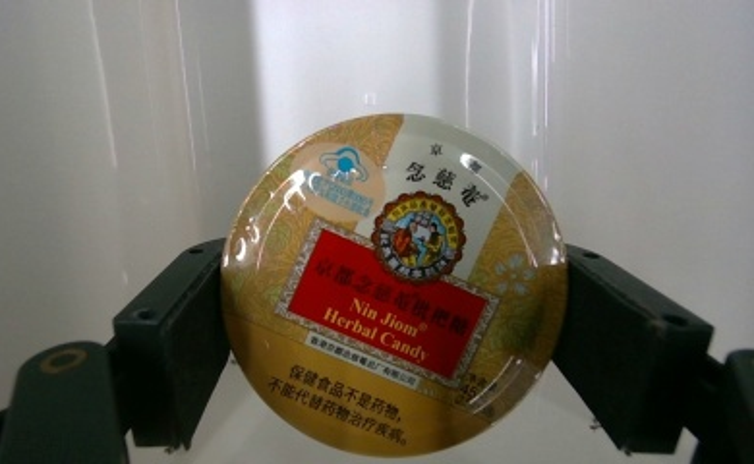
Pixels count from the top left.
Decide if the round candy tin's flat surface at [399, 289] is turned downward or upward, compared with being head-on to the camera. downward
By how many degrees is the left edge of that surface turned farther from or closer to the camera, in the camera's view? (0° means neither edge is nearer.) closer to the camera by 5°
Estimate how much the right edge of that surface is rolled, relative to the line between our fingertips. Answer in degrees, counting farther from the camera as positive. -3
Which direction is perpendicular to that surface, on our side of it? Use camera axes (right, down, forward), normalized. x=0.04, y=0.12, z=-0.99
